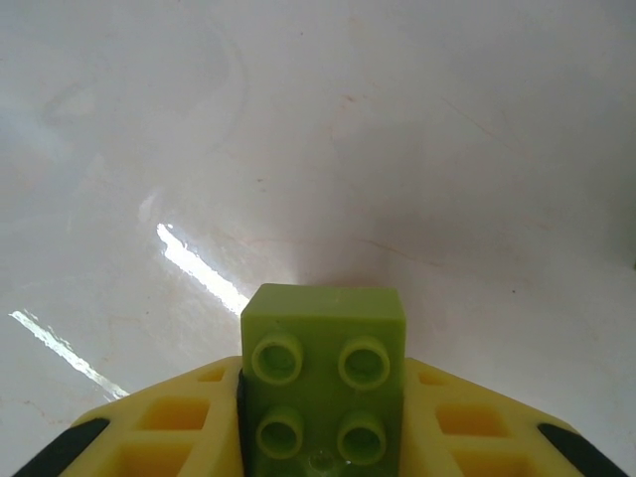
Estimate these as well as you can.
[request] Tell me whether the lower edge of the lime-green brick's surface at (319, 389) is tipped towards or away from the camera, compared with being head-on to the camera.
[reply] away from the camera
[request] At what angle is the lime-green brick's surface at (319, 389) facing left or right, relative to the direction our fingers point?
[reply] 5° left
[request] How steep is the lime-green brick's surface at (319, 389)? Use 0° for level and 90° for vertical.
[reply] 5°
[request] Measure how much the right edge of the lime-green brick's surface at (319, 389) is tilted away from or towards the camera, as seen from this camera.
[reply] 6° towards the camera
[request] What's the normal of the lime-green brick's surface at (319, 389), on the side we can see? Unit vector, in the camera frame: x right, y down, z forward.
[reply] [-0.09, 0.13, -0.99]
